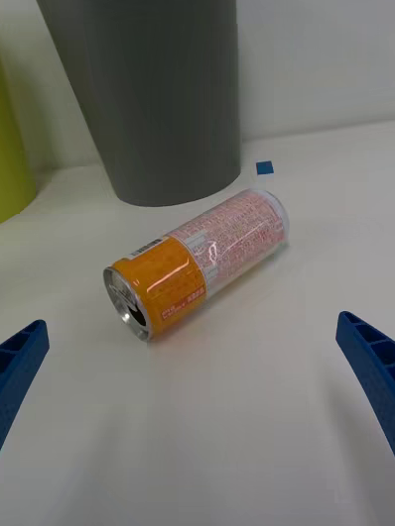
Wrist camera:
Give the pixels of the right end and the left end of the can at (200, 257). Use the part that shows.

(279, 201) and (119, 314)

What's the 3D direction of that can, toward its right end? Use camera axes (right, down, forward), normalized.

(0.72, -0.52, 0.46)

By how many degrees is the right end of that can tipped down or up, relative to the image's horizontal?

up by 35 degrees

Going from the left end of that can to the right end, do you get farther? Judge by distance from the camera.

yep

